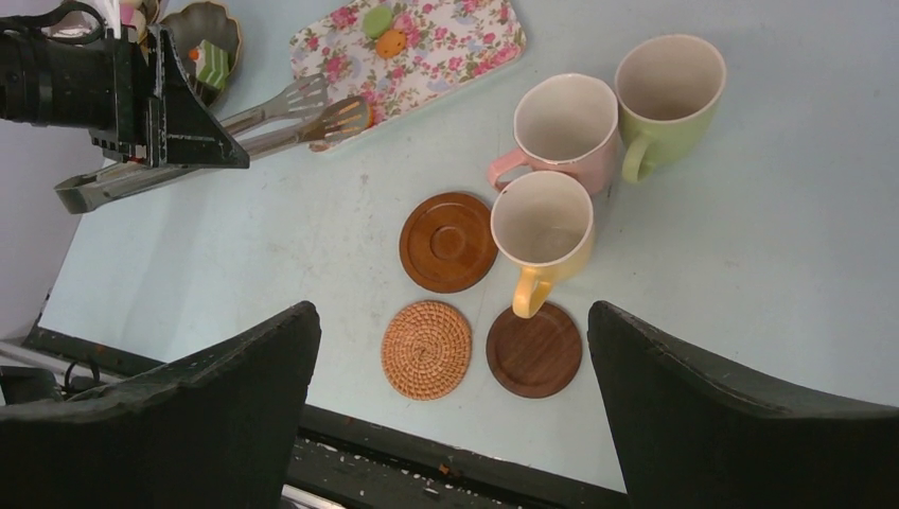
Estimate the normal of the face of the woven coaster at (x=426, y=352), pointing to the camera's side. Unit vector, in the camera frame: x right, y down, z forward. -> (-0.34, -0.27, -0.90)
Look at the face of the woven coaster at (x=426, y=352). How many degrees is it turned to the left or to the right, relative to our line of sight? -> to the left by 23 deg
